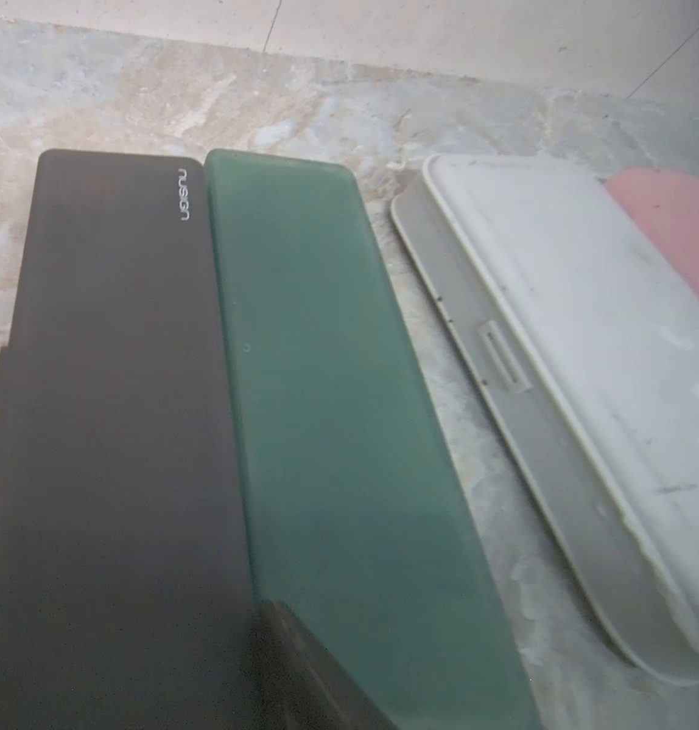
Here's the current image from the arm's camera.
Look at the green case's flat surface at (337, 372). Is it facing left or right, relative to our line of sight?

Right

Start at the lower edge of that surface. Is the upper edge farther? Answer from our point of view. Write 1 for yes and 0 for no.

1

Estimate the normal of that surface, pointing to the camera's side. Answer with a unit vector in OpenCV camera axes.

(0.50, -0.50, -0.71)

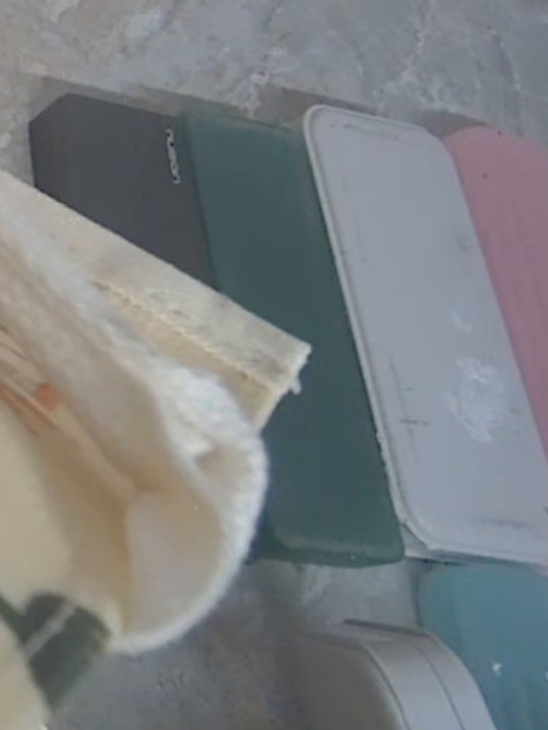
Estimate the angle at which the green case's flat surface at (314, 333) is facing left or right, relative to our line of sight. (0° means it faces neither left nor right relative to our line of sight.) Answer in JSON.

{"direction": "right", "degrees": 48}

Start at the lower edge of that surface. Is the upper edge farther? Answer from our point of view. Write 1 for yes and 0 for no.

1

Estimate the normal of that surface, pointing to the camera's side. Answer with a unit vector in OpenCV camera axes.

(0.70, -0.25, -0.67)

